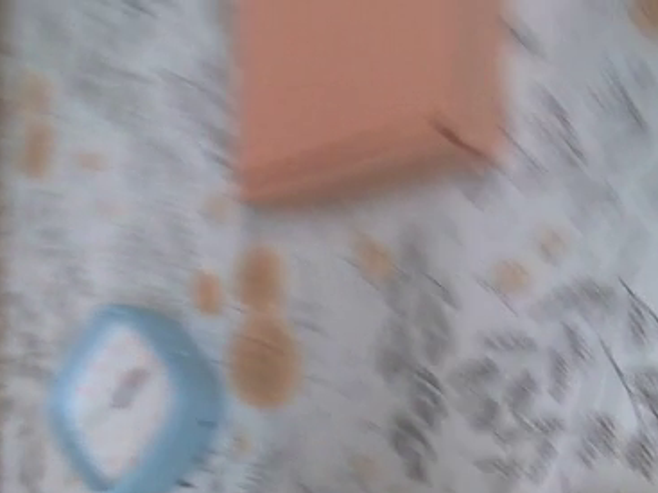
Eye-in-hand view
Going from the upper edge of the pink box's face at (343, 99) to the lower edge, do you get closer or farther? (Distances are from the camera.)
Closer
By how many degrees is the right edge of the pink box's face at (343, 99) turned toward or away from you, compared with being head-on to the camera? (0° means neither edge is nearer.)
39 degrees toward me
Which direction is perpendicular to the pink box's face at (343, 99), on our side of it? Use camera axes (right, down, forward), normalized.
[-0.61, -0.14, -0.78]
